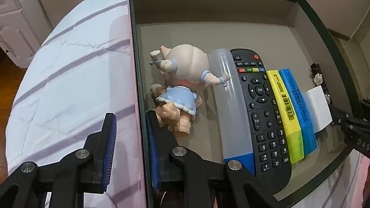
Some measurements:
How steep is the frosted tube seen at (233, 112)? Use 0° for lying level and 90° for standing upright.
1°.
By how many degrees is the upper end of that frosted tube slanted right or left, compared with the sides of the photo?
Left by 8°.
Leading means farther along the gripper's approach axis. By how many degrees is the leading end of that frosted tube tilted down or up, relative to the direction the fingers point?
Up by 44°.
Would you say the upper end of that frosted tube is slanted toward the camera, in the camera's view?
Nope.
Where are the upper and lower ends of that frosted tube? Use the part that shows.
(219, 48) and (238, 177)
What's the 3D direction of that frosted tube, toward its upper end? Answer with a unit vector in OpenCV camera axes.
x=-0.08, y=-0.93, z=0.35
